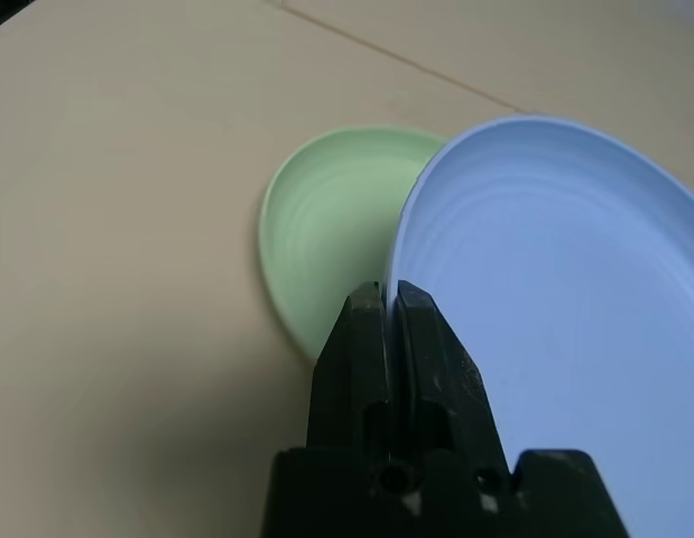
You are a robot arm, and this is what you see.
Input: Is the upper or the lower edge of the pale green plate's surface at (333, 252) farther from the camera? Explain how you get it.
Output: Normal (right, down, forward): x=0.36, y=-0.56, z=-0.75
Result: upper
